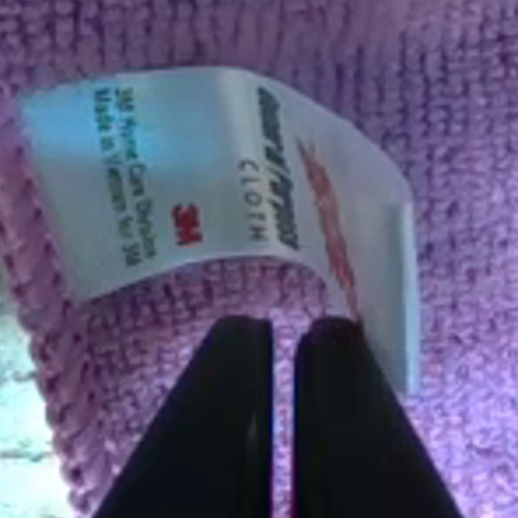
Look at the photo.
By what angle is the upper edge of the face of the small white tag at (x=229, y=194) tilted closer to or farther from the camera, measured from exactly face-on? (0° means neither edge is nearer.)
closer by 19°
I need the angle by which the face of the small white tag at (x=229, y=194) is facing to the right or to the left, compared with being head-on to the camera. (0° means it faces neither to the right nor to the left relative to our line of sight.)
right by 6°
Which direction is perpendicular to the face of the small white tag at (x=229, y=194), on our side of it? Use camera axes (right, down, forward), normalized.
[0.12, 0.38, -0.92]
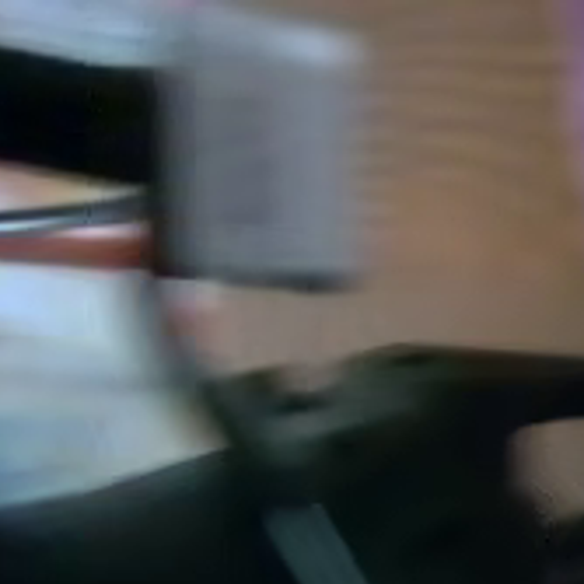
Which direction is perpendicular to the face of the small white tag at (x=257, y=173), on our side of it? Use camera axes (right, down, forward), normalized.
[0.06, 0.00, -1.00]
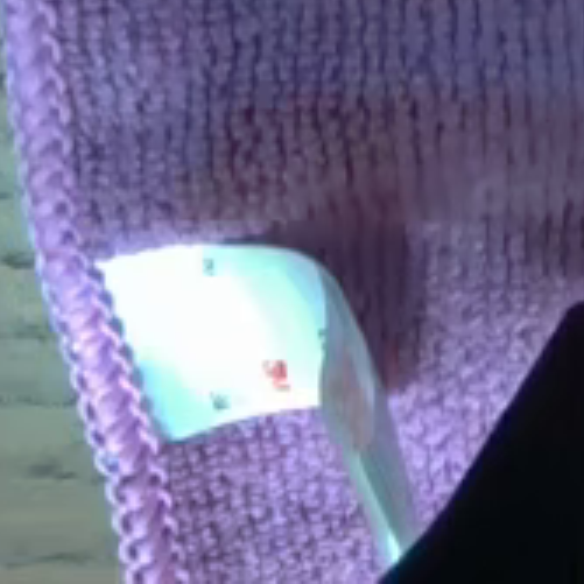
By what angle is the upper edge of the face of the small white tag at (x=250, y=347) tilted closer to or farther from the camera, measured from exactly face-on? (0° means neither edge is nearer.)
closer by 32°
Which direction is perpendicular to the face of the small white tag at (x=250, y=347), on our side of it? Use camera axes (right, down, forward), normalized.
[-0.25, 0.47, -0.85]
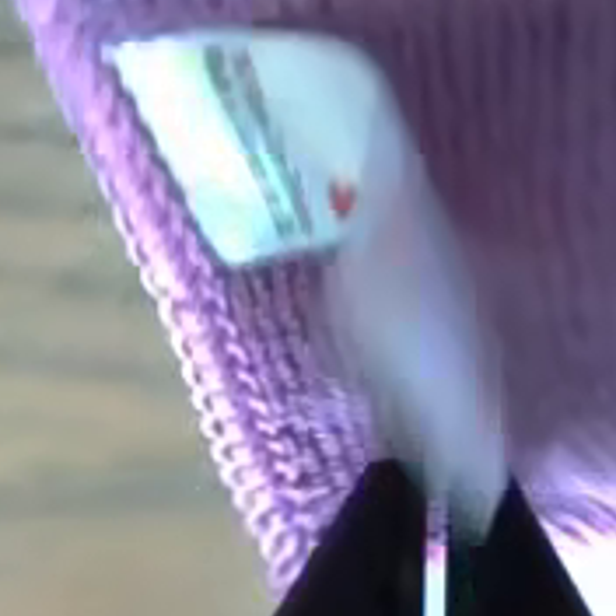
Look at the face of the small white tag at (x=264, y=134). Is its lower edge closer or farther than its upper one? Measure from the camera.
farther
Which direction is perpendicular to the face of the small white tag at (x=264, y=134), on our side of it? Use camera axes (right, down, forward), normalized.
[-0.25, 0.66, -0.71]
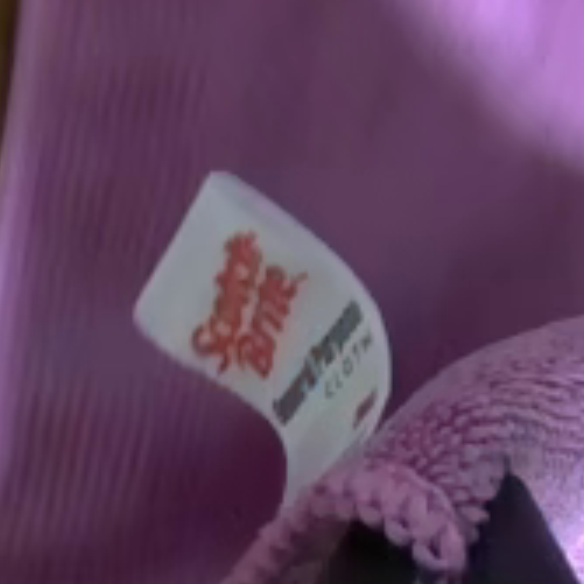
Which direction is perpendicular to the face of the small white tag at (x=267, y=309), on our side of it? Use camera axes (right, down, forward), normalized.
[0.41, 0.08, -0.91]
